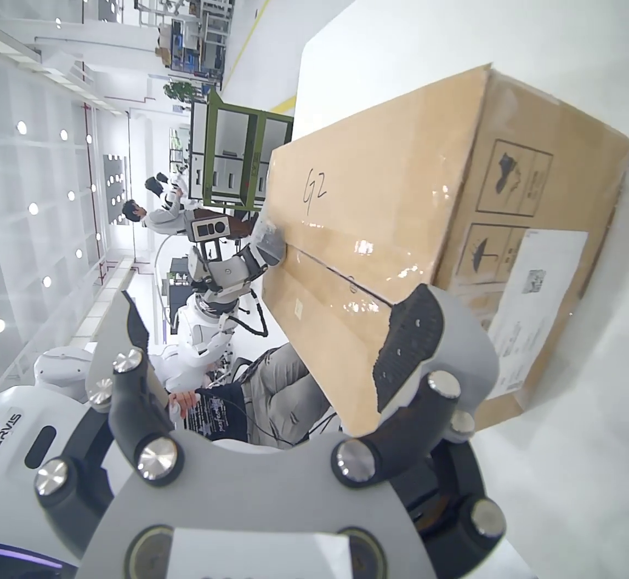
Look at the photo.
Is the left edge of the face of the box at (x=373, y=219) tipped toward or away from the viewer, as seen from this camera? Away.
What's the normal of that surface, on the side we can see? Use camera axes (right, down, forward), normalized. [-0.90, 0.05, -0.44]
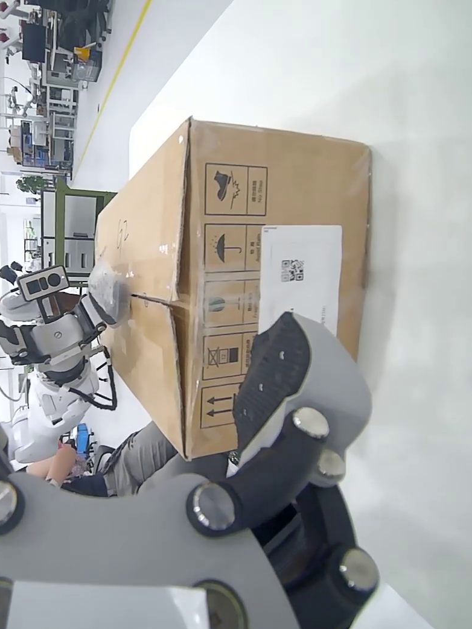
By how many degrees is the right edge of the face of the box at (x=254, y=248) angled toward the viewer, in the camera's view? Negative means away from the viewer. -39
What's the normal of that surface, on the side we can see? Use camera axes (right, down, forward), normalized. [0.58, 0.17, -0.80]
